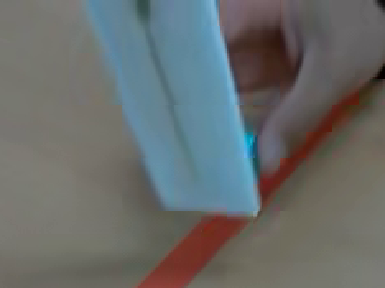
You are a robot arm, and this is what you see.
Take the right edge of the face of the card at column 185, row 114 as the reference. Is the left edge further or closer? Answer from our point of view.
Further.
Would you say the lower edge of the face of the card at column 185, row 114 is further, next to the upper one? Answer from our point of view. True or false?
True.
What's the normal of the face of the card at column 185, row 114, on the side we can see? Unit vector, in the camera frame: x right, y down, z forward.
x=-0.34, y=0.59, z=-0.74
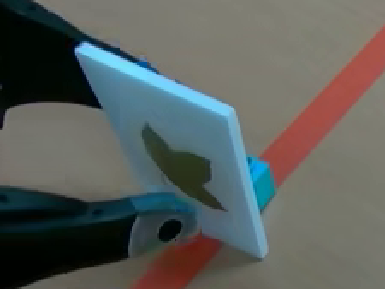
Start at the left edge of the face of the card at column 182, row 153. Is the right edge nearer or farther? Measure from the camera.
Nearer.
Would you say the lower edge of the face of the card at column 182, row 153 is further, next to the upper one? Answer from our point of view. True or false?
True.
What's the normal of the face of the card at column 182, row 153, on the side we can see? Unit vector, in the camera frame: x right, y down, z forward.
x=-0.56, y=0.68, z=-0.48
